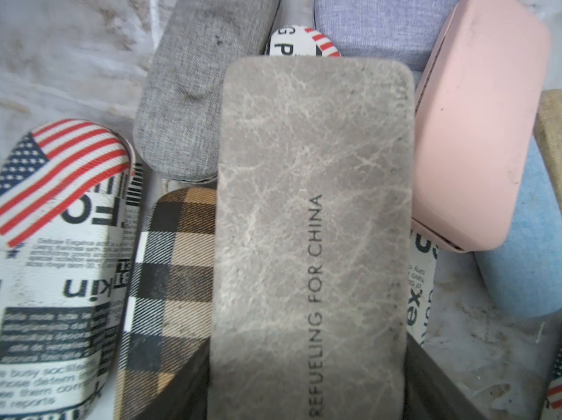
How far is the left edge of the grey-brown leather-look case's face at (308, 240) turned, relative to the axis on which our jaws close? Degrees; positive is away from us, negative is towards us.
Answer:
-3
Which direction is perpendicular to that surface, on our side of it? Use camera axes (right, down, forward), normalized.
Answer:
[-0.08, -0.07, -0.99]
